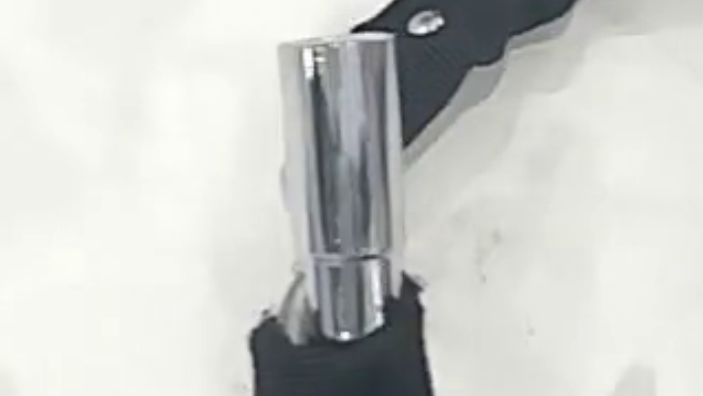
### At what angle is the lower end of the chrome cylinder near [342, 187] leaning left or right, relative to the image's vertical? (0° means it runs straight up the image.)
2° right

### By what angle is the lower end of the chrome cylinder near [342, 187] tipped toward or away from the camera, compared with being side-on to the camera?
6° away

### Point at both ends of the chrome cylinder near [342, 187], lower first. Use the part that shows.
[346, 339] and [337, 34]

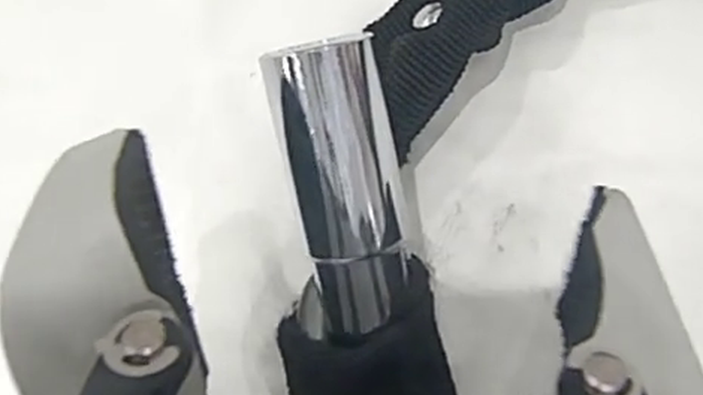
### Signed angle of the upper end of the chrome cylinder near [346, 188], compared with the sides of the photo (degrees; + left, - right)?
9

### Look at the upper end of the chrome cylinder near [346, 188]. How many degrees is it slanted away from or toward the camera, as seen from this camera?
4° toward

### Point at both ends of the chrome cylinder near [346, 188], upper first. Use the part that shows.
[323, 39] and [369, 335]

